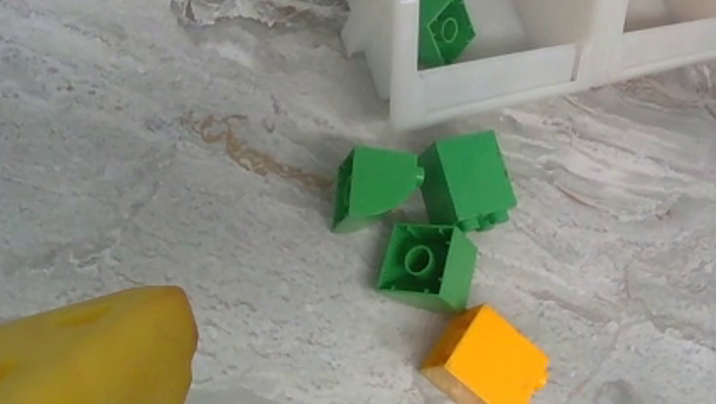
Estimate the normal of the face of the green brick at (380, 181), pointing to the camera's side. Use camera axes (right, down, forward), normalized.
(0.24, -0.23, -0.94)
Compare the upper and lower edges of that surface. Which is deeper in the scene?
upper
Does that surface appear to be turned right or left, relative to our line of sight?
right
